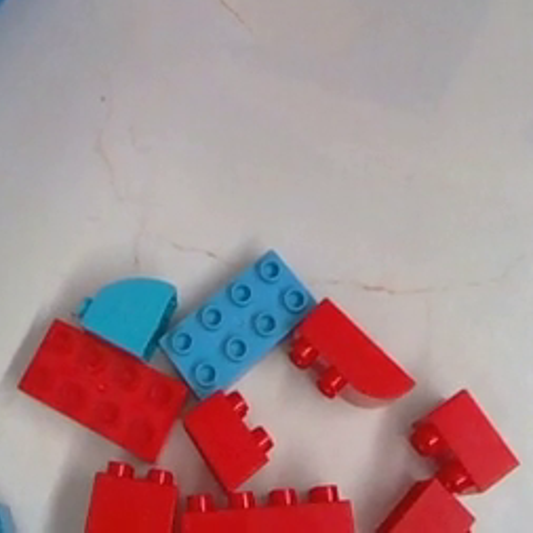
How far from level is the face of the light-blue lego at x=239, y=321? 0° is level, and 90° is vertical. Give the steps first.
Normal (right, down, forward): (0.08, -0.26, -0.96)
Up: (0.07, -0.26, -0.96)
Result: 1 deg.
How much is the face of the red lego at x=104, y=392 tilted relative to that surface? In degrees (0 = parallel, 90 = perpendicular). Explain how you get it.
Normal (right, down, forward): (0.08, -0.26, -0.96)
Other normal: (0.08, -0.26, -0.96)
Result: 0 deg.
